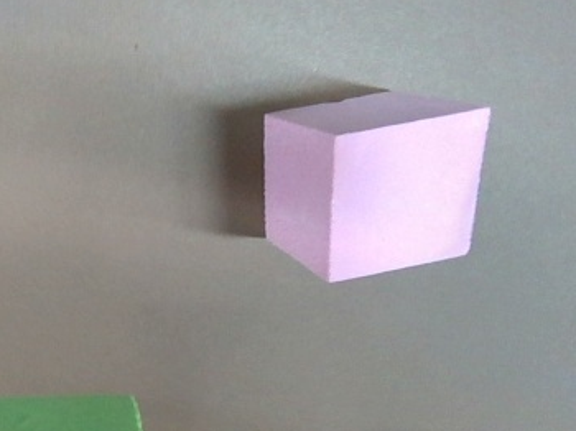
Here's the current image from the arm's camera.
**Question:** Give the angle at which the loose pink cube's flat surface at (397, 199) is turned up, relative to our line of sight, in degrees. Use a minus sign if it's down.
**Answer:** -20

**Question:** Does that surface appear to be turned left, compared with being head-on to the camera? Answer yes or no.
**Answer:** no

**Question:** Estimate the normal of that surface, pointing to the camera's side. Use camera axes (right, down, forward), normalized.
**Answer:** [0.45, 0.29, -0.85]

